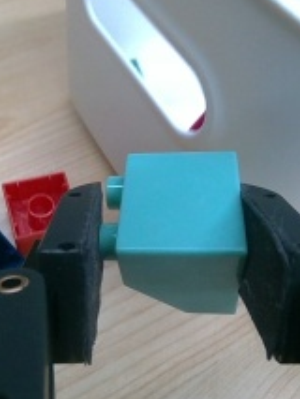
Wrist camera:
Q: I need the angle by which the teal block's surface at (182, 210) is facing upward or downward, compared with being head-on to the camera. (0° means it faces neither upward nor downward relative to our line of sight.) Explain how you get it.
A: Normal (right, down, forward): x=-0.03, y=-0.57, z=-0.82
Result: Upward by 33°
